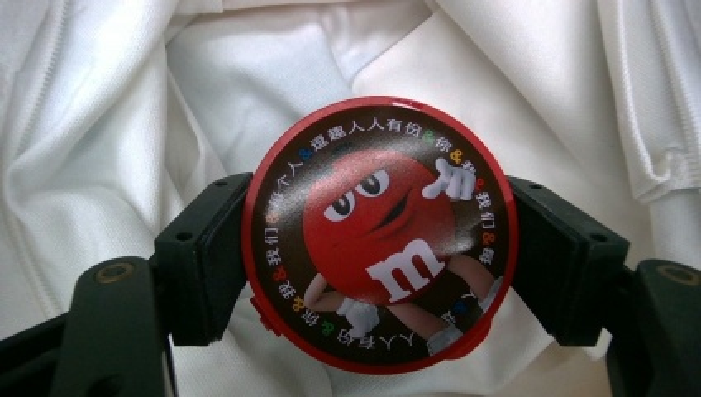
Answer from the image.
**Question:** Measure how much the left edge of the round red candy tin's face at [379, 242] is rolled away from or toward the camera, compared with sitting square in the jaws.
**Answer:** 0 deg

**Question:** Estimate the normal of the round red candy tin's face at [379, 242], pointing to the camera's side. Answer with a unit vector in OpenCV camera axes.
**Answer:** (0.00, -0.08, -1.00)

